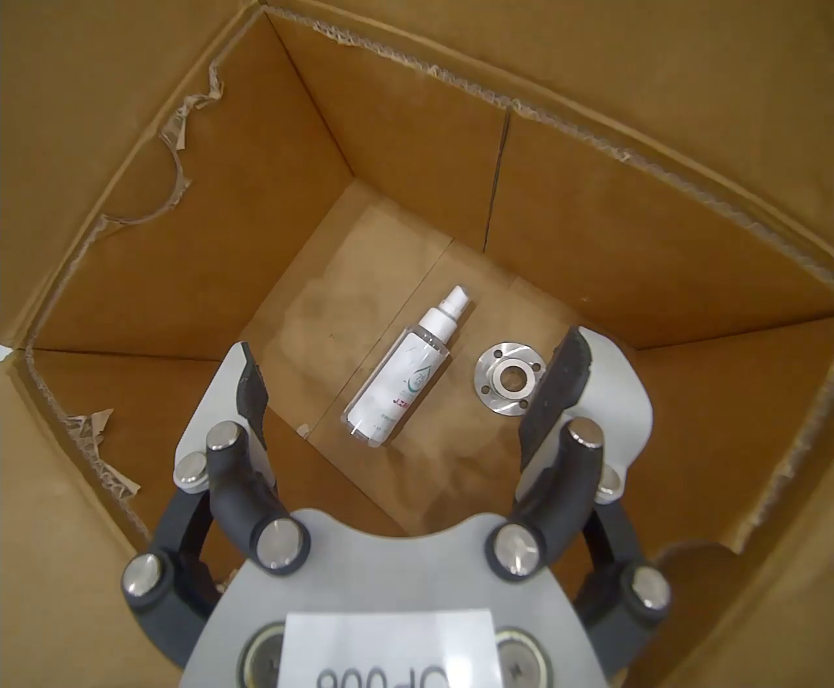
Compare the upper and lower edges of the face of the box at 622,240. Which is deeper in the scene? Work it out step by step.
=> Normal (right, down, forward): (-0.59, 0.81, -0.03)
Result: Lower.
